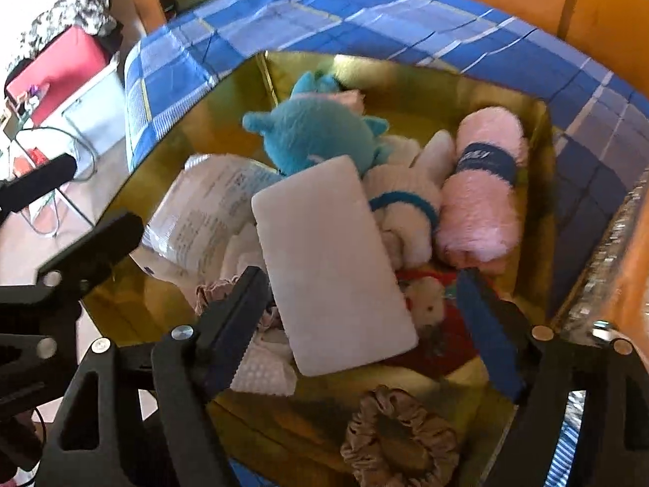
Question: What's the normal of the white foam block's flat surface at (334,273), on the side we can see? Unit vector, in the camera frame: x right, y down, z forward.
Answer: [-0.25, -0.12, -0.96]

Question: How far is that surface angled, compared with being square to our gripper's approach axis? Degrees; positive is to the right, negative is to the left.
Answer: -9

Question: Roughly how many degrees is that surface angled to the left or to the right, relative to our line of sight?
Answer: 13 degrees left.

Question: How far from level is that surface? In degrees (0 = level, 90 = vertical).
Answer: 19 degrees.

